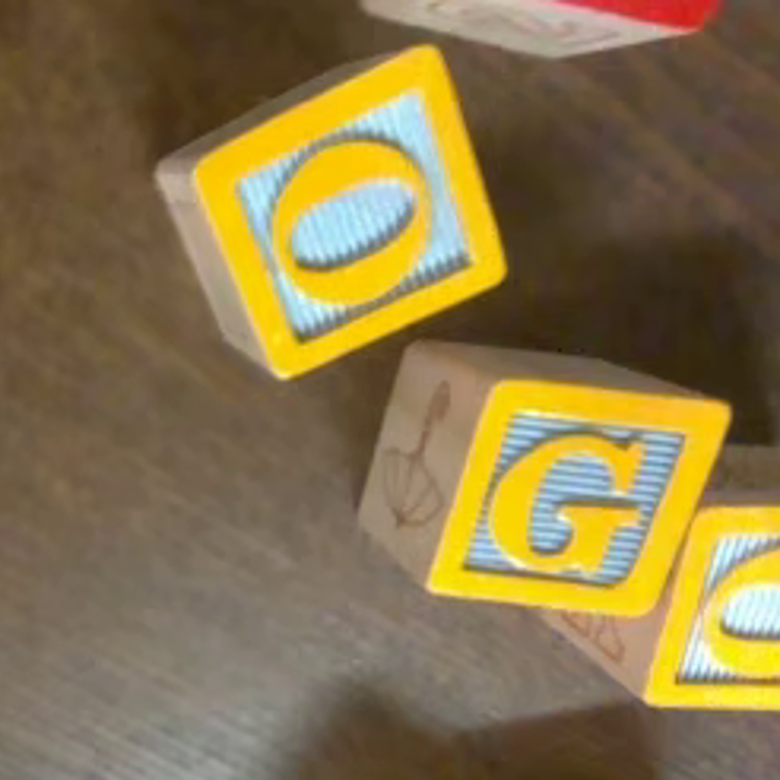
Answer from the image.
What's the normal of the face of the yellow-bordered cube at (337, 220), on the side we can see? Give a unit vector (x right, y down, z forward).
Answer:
(0.34, 0.21, -0.92)
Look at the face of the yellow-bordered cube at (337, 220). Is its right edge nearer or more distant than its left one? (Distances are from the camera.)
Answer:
more distant
